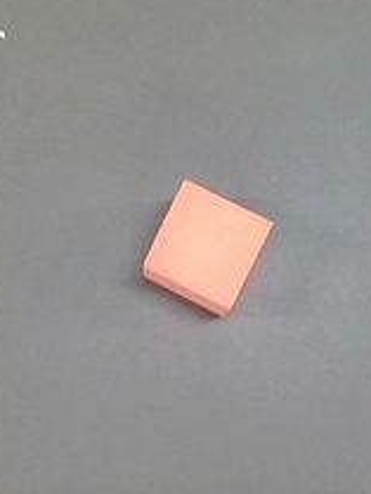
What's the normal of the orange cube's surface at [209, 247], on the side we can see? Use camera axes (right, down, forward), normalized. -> (0.00, -0.11, -0.99)
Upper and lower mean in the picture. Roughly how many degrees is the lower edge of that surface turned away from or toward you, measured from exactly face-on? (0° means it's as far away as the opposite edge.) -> 6 degrees toward
